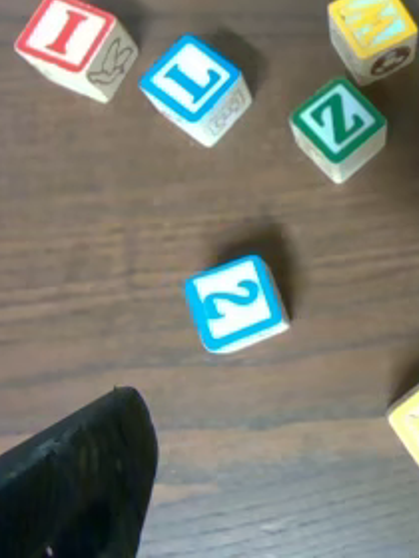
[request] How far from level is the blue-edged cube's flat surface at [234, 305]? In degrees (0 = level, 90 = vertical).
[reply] 1 deg
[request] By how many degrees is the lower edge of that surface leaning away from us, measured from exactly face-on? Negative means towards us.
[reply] -5
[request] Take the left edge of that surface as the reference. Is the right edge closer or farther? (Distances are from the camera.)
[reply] closer
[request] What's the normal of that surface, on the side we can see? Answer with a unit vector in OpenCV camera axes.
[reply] x=-0.22, y=-0.13, z=-0.97
